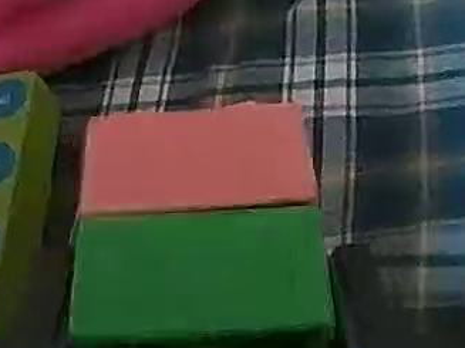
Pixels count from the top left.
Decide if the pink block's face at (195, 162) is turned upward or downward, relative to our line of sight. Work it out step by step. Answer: Normal (right, down, forward): (-0.04, -0.67, -0.74)
Result: upward
